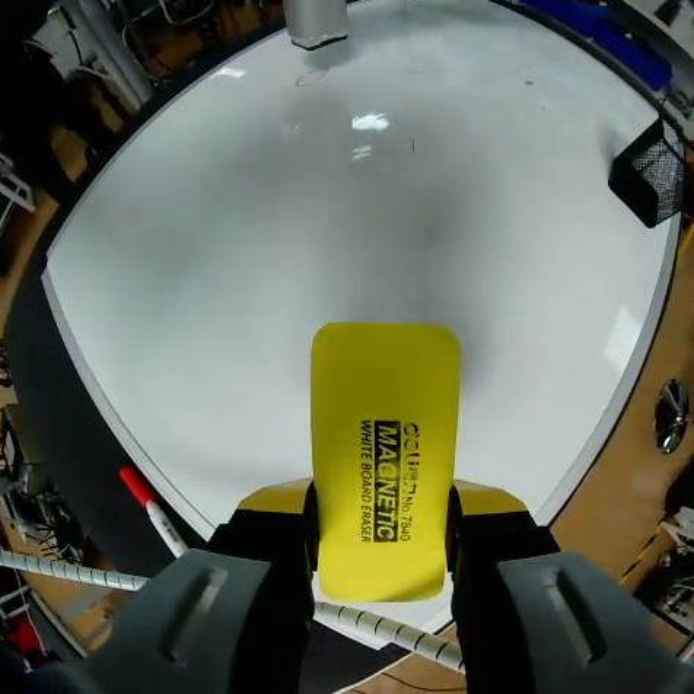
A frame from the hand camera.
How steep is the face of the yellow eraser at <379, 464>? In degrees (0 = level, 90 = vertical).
2 deg

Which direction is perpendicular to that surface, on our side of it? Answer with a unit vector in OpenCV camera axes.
x=-0.12, y=-0.09, z=-0.99

